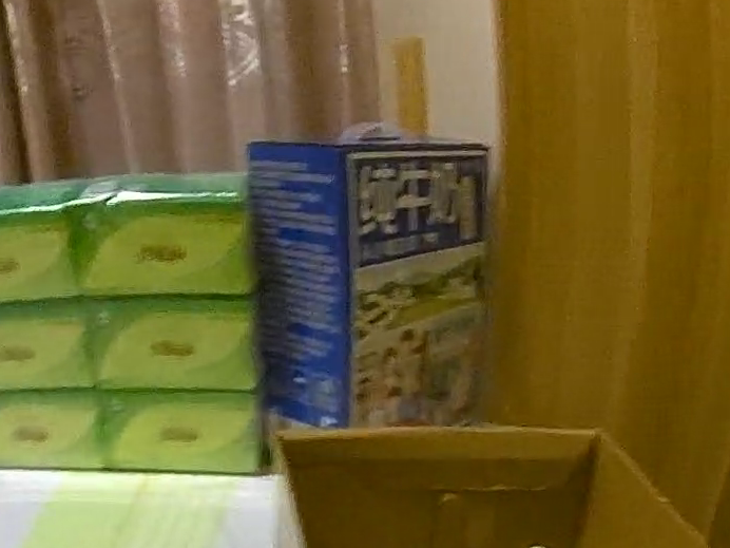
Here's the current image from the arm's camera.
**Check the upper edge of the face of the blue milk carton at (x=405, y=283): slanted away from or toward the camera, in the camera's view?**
Toward the camera.

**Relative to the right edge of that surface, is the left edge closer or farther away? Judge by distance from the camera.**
Closer.

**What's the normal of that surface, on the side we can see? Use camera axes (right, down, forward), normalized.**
x=0.80, y=0.16, z=-0.57

